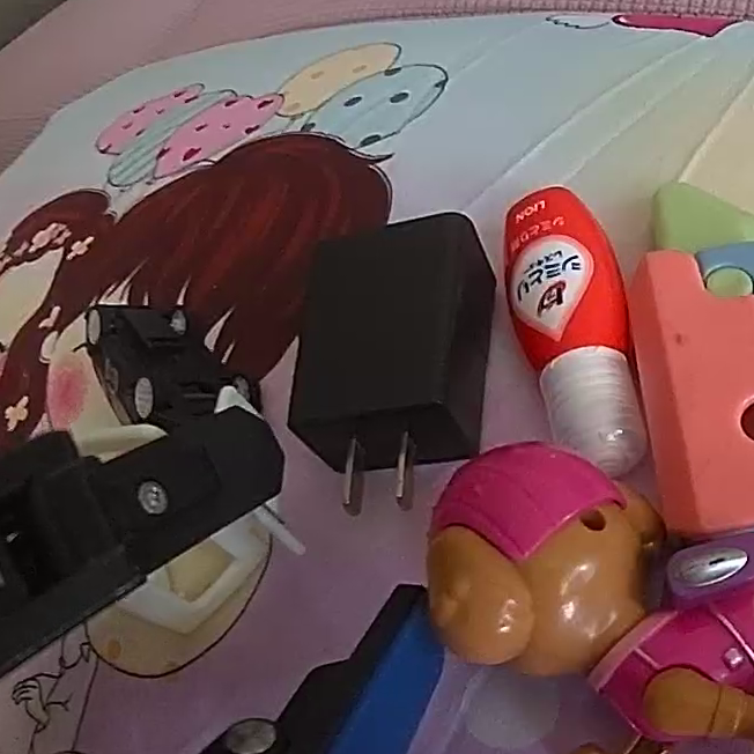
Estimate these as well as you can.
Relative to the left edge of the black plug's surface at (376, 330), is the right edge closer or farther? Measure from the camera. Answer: closer
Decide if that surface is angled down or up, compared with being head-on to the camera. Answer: up
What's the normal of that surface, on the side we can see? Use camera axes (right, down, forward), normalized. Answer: (-0.42, -0.48, -0.77)
